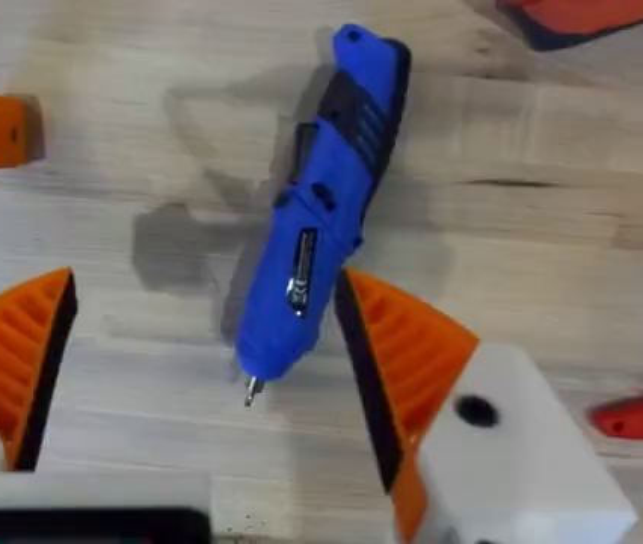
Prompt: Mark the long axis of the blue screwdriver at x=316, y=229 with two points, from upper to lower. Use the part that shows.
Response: x=395, y=36 and x=245, y=405

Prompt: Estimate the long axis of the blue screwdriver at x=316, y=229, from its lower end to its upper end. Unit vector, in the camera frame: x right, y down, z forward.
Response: (0.37, -0.92, -0.12)

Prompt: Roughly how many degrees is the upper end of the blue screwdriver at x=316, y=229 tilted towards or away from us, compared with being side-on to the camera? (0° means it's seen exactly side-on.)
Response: towards us by 4°

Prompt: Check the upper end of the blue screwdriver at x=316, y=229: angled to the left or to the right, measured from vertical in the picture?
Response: to the right

